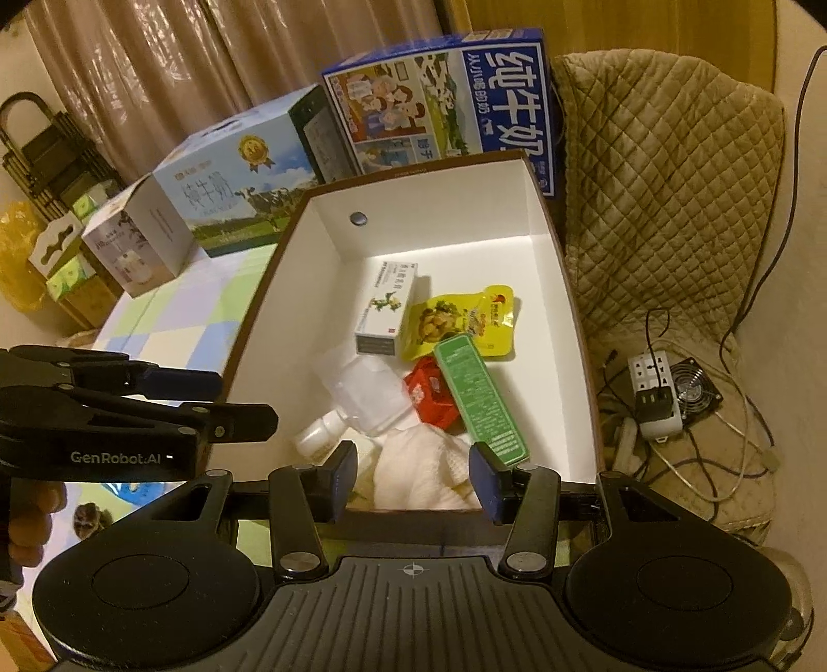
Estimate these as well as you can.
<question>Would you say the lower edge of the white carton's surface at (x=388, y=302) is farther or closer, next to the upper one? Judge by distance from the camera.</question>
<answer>closer</answer>
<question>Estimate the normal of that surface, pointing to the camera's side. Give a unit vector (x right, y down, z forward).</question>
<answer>[-0.02, -0.76, -0.65]</answer>
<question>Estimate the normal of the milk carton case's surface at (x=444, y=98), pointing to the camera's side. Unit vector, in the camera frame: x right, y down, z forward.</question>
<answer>[-0.29, 0.79, -0.55]</answer>
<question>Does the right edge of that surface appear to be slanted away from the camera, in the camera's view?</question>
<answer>no</answer>
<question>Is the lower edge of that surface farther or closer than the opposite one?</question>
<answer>farther</answer>
